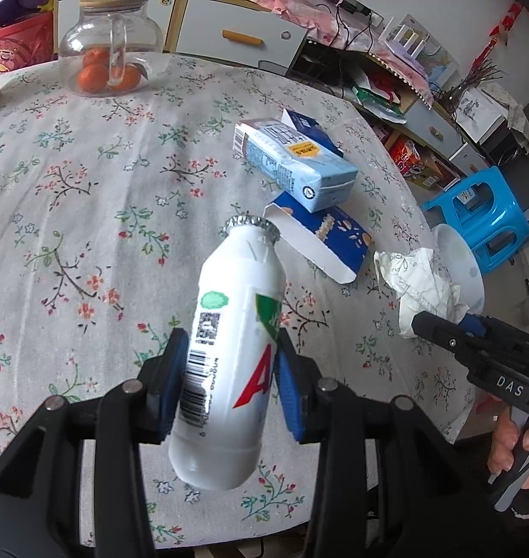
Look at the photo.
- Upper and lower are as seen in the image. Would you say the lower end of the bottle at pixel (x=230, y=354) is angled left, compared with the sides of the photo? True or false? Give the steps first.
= Ends: lower (x=205, y=489); upper (x=253, y=215)
Result: true
